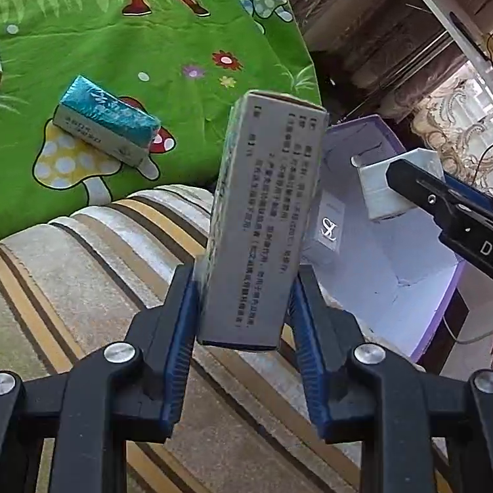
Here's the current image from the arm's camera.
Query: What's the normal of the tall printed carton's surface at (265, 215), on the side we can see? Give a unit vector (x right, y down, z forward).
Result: (0.14, 0.20, -0.97)
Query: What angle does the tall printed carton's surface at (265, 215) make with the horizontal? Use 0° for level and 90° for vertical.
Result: 42 degrees
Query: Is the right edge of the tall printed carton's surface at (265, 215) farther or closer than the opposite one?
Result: Farther
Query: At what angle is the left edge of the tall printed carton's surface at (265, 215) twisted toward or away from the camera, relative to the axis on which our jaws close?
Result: Toward the camera by 7 degrees
